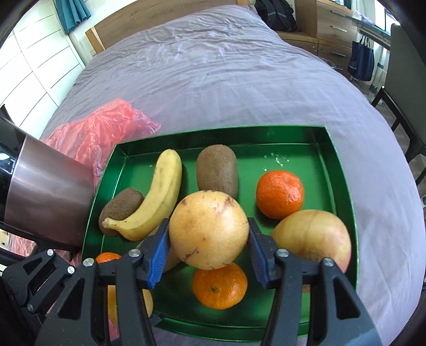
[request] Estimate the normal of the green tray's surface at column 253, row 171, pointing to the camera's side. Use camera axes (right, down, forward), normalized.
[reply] (-0.19, -0.50, -0.84)
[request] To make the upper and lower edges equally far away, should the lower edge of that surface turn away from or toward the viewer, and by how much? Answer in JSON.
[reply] {"turn": "away", "degrees": 31}
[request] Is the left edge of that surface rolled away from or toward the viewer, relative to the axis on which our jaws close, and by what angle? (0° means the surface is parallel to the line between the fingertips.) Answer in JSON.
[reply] {"direction": "away", "degrees": 13}
